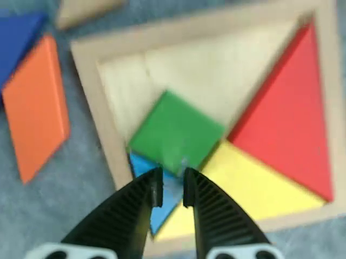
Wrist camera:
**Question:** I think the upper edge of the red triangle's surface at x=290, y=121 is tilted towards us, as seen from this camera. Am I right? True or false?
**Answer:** true

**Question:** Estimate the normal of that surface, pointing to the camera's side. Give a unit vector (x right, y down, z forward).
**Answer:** [0.02, 0.20, -0.98]

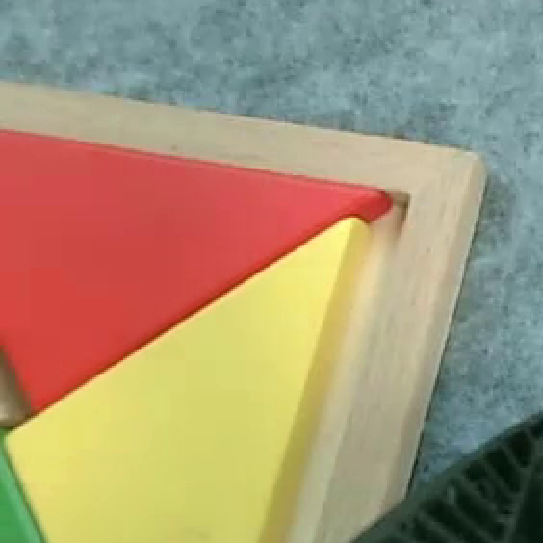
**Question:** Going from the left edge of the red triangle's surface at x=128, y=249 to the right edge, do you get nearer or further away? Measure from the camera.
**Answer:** nearer

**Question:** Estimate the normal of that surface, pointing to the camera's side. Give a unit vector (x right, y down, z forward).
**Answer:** [-0.44, -0.28, -0.85]

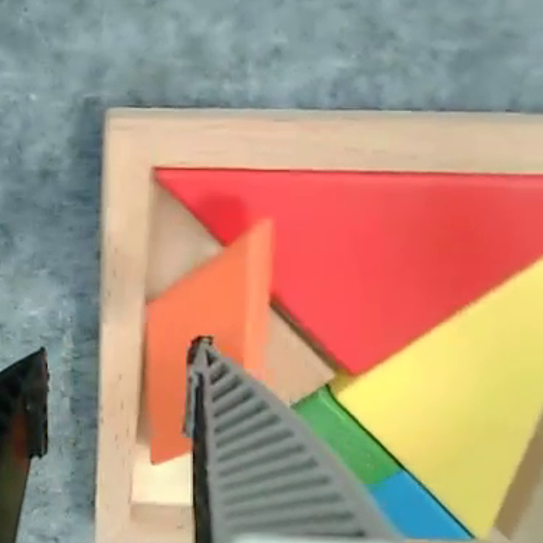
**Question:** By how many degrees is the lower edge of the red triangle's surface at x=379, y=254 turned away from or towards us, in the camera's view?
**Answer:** 28° away

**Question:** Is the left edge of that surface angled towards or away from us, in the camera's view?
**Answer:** towards

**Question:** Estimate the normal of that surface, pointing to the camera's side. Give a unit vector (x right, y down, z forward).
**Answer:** [0.20, 0.46, -0.86]

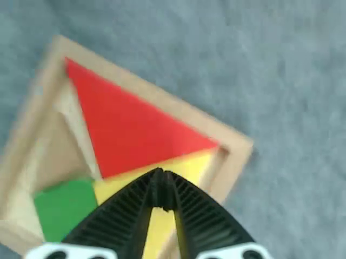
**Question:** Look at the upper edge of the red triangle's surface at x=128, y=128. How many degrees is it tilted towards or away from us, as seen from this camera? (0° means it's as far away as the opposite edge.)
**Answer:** 1° towards

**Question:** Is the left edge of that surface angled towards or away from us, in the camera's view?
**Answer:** away

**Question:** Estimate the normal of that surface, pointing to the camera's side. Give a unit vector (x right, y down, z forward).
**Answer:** [-0.09, 0.02, -1.00]

